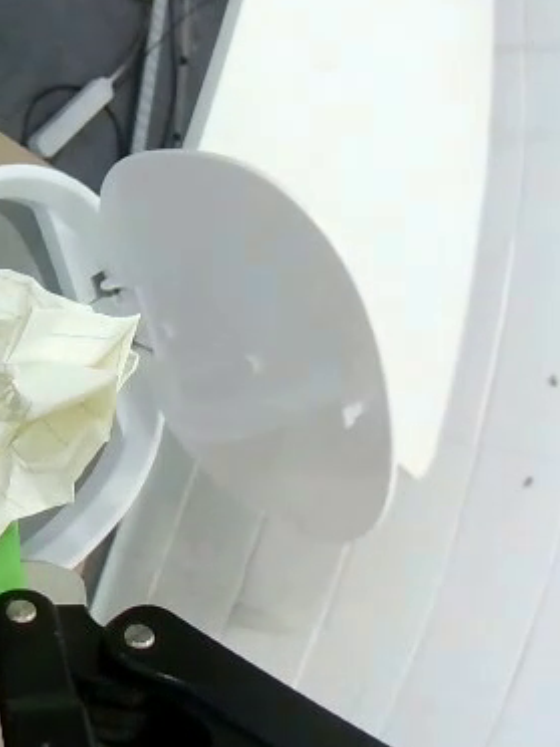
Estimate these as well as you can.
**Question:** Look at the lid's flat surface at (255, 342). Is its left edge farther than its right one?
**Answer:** Yes.

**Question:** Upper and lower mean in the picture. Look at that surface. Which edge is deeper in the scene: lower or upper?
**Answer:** Lower.

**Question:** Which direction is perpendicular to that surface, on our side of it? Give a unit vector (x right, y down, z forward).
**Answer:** (-0.72, 0.47, -0.52)

